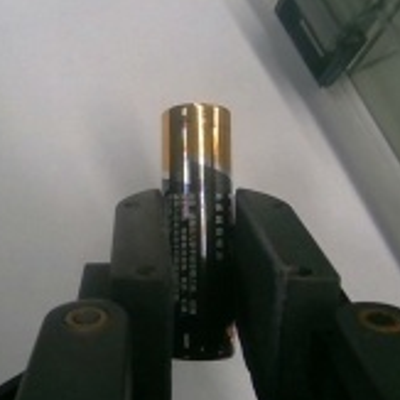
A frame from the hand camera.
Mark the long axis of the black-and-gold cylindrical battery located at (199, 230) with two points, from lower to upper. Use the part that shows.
(208, 359) and (190, 103)

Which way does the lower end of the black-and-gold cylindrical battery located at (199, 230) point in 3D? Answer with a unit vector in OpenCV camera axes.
(0.07, 1.00, -0.04)

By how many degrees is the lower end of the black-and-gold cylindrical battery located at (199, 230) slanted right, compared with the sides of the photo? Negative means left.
4

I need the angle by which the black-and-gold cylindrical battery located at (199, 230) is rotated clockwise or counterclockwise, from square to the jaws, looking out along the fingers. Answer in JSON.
{"direction": "counterclockwise", "degrees": 4}

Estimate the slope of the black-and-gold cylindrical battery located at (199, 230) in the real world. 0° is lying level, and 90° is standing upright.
10 degrees.

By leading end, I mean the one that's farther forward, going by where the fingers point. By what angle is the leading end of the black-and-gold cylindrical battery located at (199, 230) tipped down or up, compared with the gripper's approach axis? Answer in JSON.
{"direction": "up", "degrees": 71}

